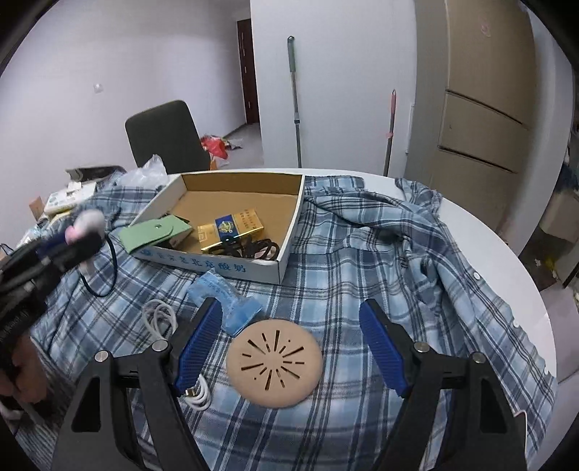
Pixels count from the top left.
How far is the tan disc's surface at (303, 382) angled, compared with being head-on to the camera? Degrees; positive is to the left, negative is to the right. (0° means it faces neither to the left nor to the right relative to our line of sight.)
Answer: 0
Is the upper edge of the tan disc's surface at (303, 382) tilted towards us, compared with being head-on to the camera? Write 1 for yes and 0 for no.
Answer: 0
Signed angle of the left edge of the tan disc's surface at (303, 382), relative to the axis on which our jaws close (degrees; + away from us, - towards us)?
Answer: 4
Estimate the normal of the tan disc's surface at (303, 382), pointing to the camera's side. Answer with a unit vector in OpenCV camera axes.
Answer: x=-0.06, y=-0.74, z=-0.67
